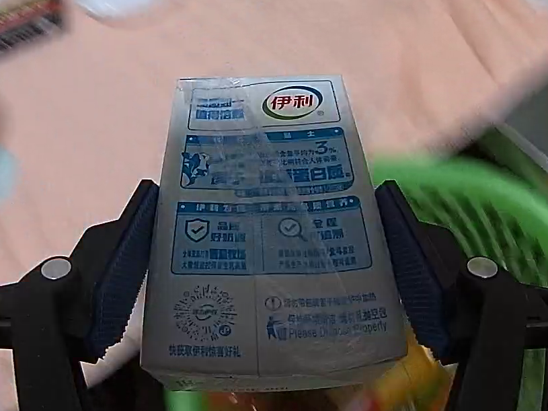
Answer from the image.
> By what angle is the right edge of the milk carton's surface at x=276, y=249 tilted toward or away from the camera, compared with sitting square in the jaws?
away by 2°
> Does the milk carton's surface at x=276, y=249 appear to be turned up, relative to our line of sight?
yep
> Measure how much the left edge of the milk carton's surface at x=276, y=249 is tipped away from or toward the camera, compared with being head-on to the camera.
toward by 3°
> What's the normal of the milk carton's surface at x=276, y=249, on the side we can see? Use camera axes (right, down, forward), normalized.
x=0.05, y=-0.56, z=-0.82
